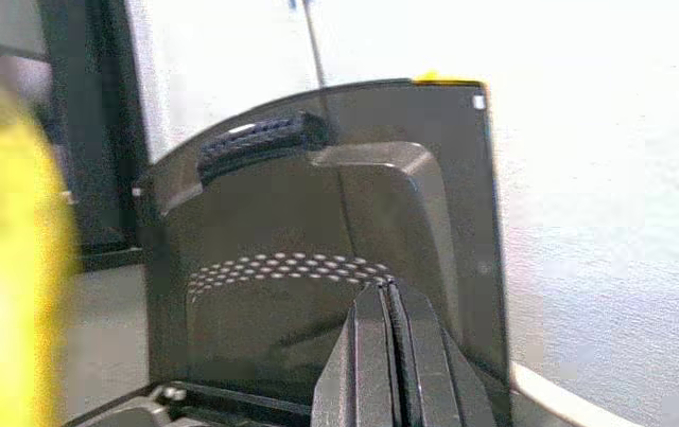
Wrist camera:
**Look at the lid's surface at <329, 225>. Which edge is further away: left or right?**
the left edge

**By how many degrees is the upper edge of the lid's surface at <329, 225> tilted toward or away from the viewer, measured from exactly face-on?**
toward the viewer by 7°

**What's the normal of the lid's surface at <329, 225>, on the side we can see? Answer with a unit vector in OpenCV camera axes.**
[-0.57, 0.08, -0.82]

